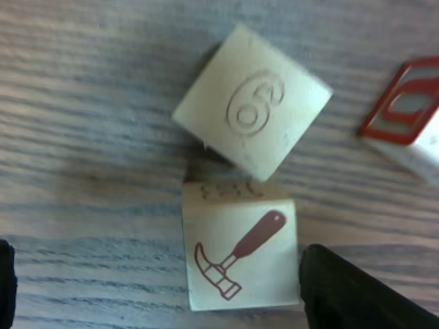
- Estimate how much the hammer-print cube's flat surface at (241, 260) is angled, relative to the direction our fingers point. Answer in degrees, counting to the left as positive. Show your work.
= Normal (right, down, forward): (0.09, 0.15, -0.98)
Fingers: (-0.13, -0.50, 0.86)
Result: 3
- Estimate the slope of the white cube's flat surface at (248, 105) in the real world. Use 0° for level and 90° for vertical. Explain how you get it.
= Normal (right, down, forward): (0.08, 0.17, -0.98)
Up: (0.09, 0.19, -0.98)
Result: 1°
